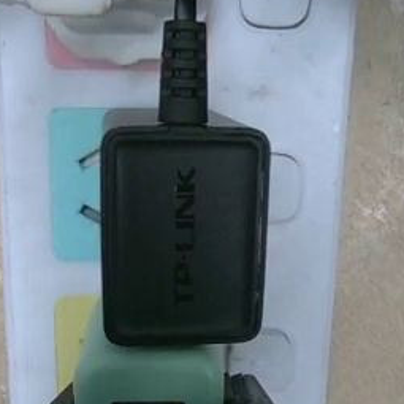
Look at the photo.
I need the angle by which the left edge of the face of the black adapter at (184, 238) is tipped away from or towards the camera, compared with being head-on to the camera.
towards the camera by 5°

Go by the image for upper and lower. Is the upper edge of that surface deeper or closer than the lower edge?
closer

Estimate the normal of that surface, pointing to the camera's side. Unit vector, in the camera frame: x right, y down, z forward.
x=0.11, y=0.12, z=-0.99

